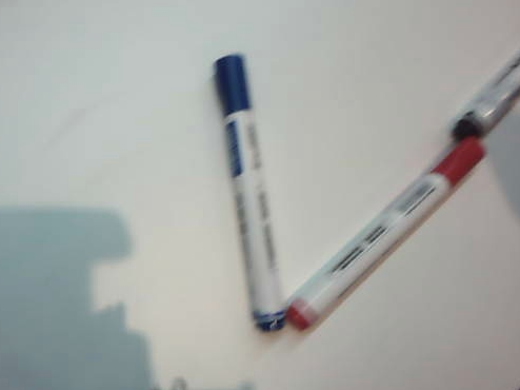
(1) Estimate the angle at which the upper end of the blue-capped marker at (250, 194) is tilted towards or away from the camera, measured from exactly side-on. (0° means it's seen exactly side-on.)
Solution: 6 degrees away from the camera
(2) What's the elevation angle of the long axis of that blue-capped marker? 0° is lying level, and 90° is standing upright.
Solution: 4 degrees
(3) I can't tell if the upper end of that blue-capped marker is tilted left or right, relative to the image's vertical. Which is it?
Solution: left
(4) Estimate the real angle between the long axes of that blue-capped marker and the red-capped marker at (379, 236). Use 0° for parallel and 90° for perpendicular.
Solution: 58 degrees
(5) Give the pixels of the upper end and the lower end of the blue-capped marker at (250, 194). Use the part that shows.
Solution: (228, 55) and (272, 330)
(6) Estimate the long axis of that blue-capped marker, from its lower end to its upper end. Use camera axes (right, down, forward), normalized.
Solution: (-0.16, -0.98, 0.09)
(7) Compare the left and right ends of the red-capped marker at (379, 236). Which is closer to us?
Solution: the left end
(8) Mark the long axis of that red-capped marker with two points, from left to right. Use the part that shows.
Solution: (290, 321) and (480, 142)
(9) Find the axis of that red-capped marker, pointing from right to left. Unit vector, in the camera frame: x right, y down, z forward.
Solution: (-0.72, 0.62, -0.31)
